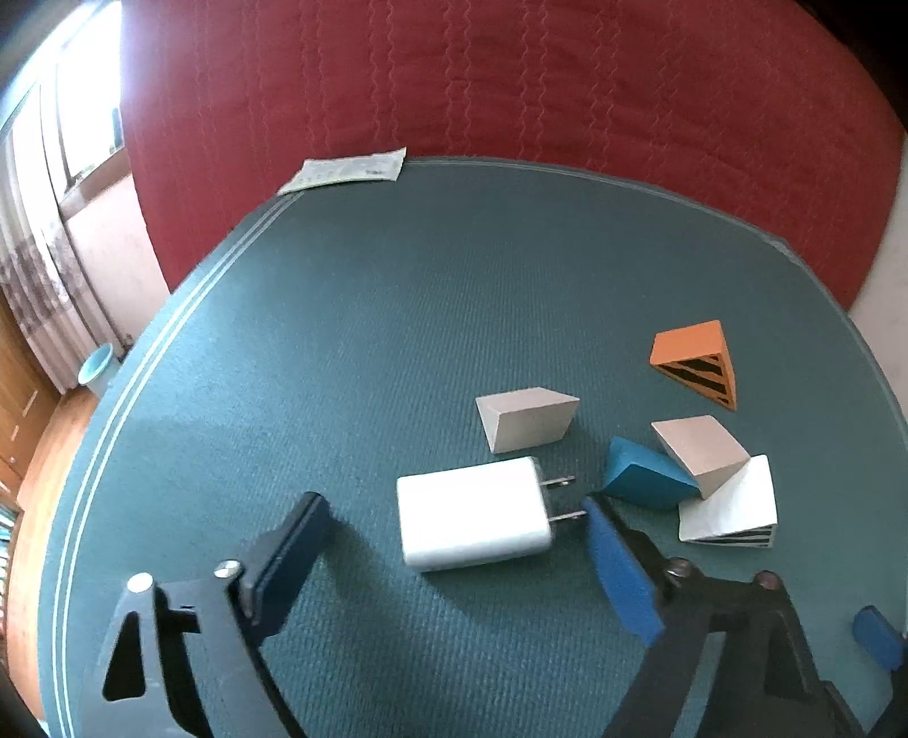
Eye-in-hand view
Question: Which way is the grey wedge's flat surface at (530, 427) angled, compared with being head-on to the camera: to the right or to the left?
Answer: To the right

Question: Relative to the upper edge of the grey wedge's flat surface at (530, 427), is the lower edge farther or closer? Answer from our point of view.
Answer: Farther

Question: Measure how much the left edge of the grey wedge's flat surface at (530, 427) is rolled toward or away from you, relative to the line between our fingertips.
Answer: Toward me by 14°

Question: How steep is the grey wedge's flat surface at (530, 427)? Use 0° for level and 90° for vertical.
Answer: 82°

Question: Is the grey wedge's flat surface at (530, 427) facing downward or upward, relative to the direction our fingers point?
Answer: Downward

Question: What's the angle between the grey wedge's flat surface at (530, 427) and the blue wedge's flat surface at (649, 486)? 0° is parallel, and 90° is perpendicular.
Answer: 36°

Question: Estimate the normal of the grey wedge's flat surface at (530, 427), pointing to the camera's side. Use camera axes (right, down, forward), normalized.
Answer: (0.23, 0.64, -0.73)

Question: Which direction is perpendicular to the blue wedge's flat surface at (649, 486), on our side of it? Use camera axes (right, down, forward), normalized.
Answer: (-0.39, 0.63, -0.67)

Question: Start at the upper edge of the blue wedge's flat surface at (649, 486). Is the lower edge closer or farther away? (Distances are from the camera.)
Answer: Farther away

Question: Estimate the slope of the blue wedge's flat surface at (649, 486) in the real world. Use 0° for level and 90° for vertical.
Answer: 86°

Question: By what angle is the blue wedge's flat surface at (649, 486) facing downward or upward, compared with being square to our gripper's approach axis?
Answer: Downward by 32°

